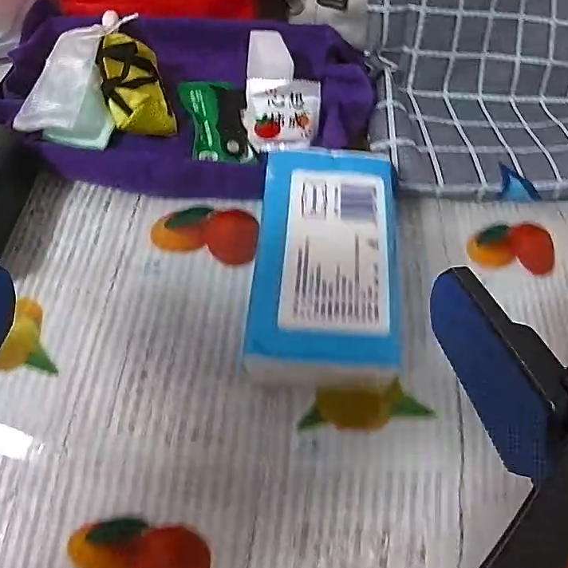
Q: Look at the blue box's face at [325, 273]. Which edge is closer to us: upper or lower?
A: lower
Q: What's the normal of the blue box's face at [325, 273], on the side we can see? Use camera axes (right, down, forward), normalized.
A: x=0.05, y=-0.45, z=-0.89
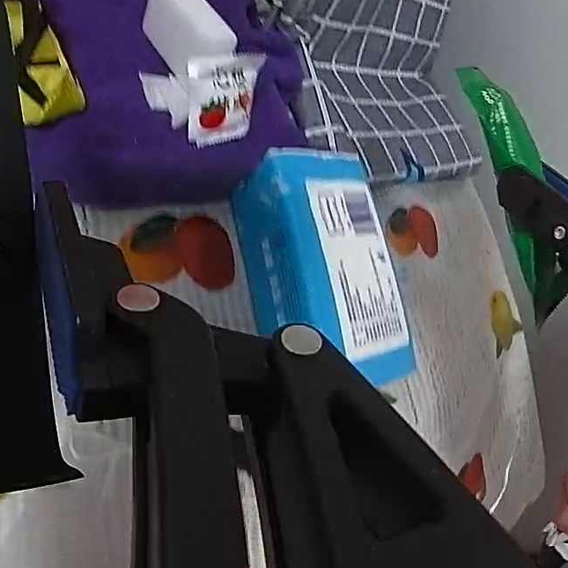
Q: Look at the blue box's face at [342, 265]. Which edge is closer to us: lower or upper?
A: lower
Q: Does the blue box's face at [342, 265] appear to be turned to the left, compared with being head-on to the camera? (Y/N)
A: N
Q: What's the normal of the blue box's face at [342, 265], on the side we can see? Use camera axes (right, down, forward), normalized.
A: x=0.61, y=-0.32, z=-0.72
